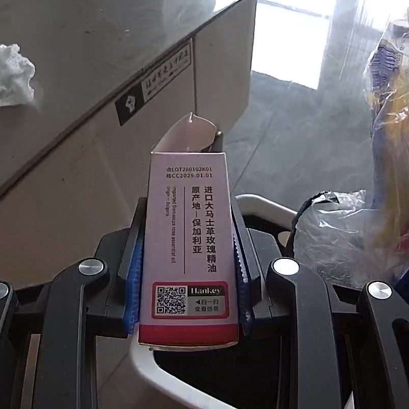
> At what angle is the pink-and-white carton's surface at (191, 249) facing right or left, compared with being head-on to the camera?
0 deg
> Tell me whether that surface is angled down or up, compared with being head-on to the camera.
up
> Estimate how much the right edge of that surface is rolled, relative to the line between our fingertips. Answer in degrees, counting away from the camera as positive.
-2
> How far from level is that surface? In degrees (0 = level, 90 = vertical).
4 deg
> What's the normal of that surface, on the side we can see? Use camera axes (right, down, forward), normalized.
(0.03, -0.48, -0.88)
